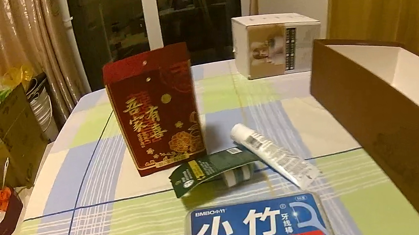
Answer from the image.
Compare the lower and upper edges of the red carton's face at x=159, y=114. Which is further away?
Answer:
the lower edge
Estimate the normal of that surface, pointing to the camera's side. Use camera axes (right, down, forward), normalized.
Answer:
(0.24, 0.44, -0.87)
